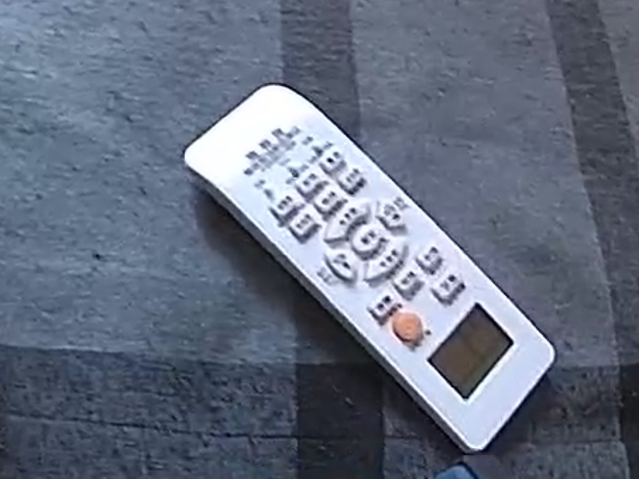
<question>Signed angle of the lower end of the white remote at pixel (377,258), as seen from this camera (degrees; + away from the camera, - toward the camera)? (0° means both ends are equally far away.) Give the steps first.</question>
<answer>Ends: lower (522,413); upper (225,108)
Axis, upper to lower (right, down, forward): (0.70, 0.71, -0.07)
Result: -1</answer>
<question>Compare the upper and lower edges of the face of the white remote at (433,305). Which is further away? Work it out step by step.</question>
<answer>Normal (right, down, forward): (0.28, -0.35, -0.89)
Result: upper</answer>
